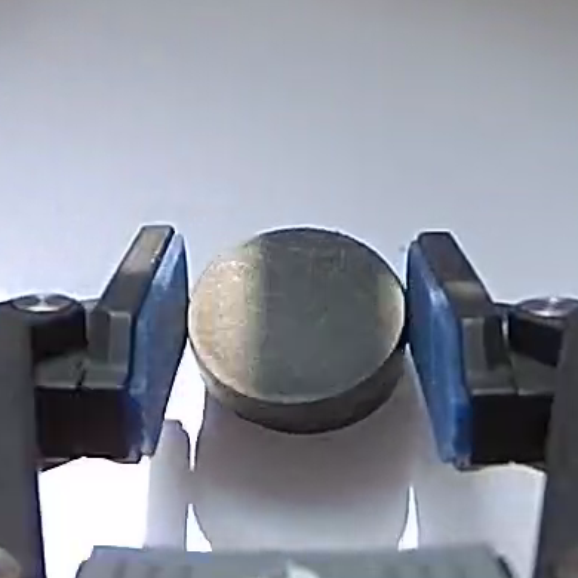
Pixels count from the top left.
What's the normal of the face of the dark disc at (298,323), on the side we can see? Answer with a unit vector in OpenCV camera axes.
[-0.08, -0.57, -0.82]
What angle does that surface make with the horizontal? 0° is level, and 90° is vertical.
4°
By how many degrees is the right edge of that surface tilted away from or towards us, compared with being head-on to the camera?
towards us by 5°
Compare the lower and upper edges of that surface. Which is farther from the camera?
the upper edge
